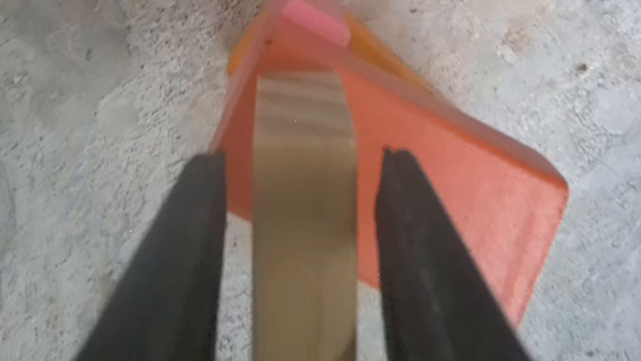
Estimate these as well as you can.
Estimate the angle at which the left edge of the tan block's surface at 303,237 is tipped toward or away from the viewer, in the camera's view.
4° toward
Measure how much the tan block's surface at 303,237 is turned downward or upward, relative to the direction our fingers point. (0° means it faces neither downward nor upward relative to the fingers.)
33° up
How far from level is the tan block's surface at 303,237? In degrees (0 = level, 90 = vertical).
3°
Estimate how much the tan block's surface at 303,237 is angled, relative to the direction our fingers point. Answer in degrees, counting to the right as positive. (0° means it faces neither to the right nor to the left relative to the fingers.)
4
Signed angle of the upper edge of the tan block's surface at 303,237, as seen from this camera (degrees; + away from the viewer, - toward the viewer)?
-25
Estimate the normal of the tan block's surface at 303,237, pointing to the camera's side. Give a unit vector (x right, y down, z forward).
(0.09, 0.37, -0.93)
